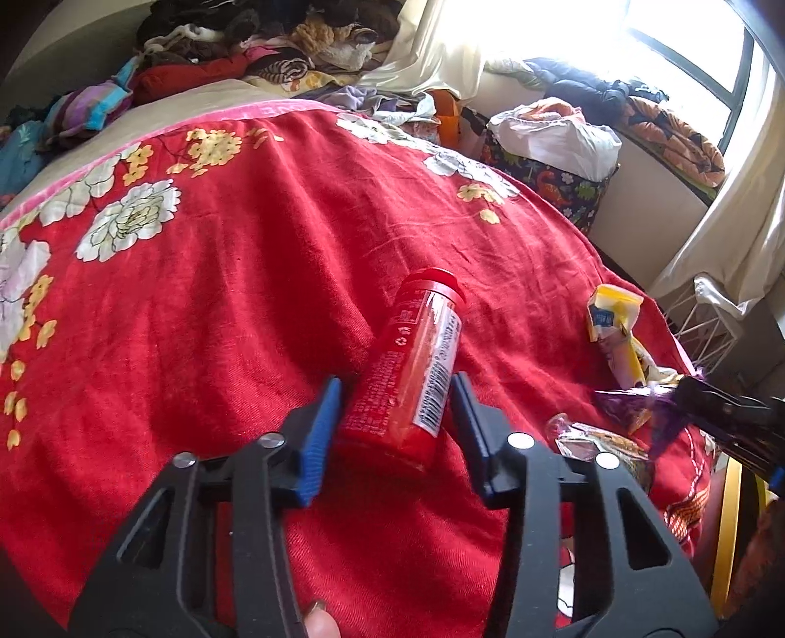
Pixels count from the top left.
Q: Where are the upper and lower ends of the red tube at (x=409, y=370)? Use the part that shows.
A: (x=436, y=267) and (x=378, y=472)
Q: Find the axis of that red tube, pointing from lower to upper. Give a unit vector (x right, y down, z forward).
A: (0.26, -0.70, 0.67)
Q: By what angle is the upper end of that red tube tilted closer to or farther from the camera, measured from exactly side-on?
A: 39 degrees farther.
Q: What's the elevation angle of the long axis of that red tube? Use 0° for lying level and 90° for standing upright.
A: 1 degree.
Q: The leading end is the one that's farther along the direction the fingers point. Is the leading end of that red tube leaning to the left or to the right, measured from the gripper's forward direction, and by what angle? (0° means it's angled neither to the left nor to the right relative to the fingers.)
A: 18 degrees right.
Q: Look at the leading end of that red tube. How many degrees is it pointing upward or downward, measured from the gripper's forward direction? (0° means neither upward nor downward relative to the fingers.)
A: 30 degrees up.
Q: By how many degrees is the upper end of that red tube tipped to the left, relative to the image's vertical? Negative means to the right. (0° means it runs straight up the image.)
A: -16
